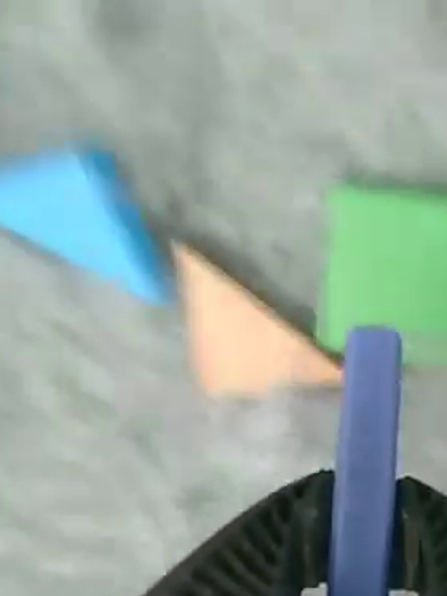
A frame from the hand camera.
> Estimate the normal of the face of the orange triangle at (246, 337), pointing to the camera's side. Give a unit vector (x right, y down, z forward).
x=-0.23, y=0.28, z=-0.93
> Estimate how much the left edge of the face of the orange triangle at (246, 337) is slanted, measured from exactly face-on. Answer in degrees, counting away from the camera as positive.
12
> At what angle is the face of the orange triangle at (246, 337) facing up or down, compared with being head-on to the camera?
Down by 20 degrees
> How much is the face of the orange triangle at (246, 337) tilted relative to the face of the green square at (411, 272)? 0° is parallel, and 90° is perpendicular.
3 degrees
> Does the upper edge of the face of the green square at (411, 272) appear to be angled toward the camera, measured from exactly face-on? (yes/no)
Yes
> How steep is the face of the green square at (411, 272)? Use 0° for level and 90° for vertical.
3 degrees
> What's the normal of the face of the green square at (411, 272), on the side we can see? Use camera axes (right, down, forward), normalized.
x=-0.26, y=0.23, z=-0.94
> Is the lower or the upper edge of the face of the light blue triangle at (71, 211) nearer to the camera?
The upper edge
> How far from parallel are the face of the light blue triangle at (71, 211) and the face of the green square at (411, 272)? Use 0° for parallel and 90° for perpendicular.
10 degrees
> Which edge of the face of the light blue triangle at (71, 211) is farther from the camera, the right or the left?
The left edge
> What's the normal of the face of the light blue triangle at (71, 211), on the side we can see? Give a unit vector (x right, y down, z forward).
x=-0.30, y=0.38, z=-0.87
